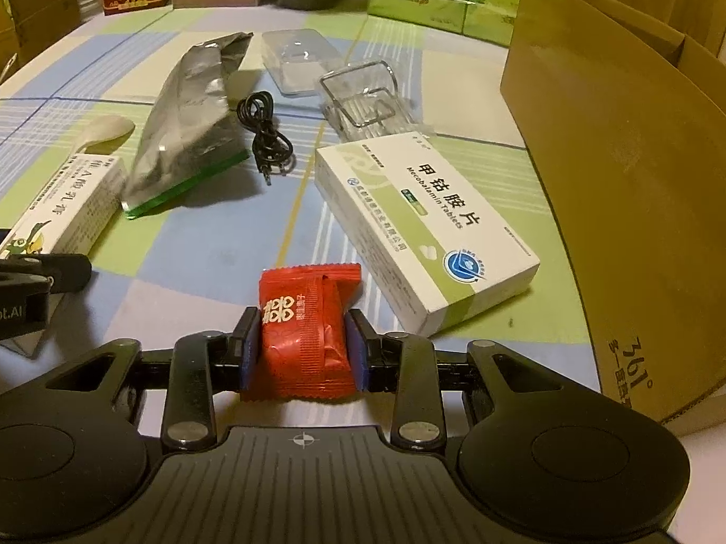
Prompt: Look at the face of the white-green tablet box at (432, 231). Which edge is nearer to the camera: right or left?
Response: the left edge

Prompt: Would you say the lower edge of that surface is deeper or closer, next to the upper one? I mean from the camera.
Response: closer

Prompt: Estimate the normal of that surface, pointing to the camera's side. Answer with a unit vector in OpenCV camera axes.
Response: [0.12, -0.62, -0.78]

